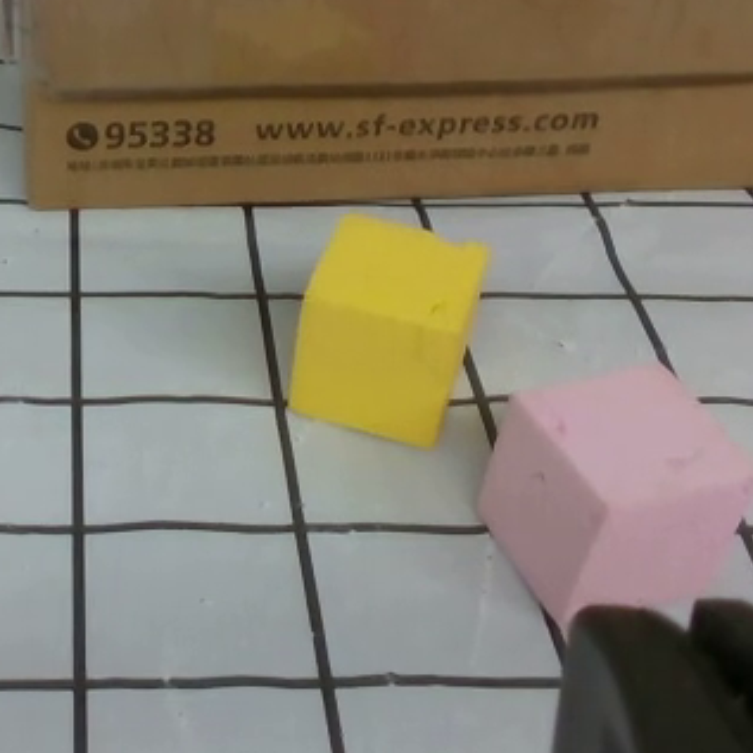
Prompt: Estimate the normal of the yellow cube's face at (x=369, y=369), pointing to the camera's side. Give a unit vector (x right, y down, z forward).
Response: [-0.22, 0.63, -0.75]

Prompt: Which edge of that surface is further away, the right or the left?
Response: left

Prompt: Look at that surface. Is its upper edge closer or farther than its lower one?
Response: closer

